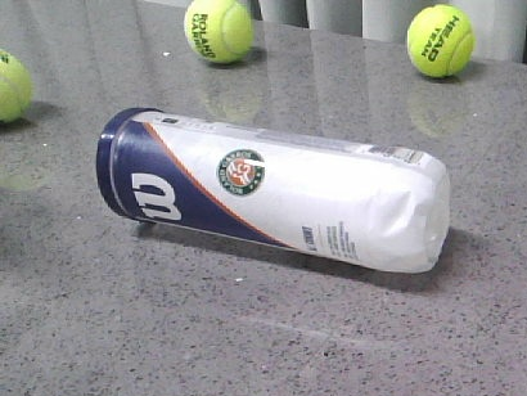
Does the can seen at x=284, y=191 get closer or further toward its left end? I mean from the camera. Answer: further
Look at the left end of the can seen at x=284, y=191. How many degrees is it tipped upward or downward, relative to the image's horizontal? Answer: up by 10°
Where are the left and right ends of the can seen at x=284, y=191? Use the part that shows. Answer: x=96, y=158 and x=450, y=219
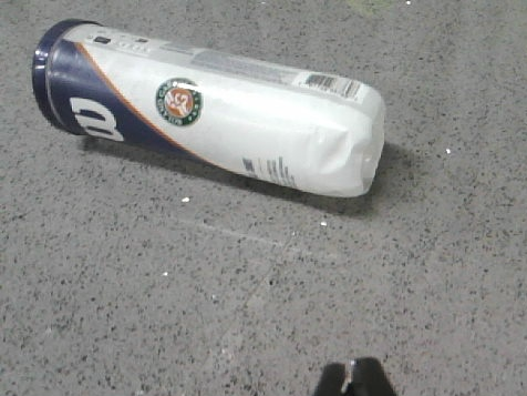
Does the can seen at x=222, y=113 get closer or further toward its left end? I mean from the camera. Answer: further
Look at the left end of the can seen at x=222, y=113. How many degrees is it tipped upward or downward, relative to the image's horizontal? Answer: up by 13°
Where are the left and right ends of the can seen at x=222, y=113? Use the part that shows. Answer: x=32, y=68 and x=381, y=151
